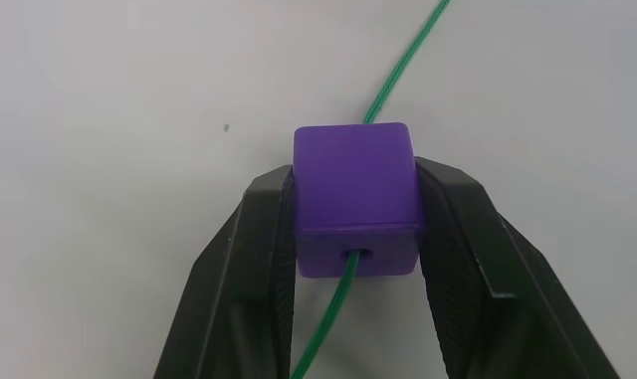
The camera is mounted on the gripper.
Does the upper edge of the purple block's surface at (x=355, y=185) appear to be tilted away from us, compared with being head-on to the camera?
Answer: Yes.
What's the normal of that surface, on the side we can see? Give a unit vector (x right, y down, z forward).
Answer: (-0.06, -0.44, -0.89)
